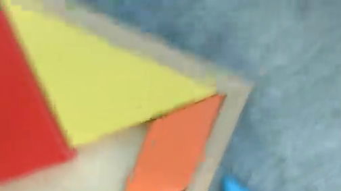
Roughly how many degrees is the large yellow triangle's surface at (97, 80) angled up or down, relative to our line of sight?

14 degrees up

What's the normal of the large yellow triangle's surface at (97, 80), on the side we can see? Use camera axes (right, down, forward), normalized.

[0.00, -0.20, -0.98]

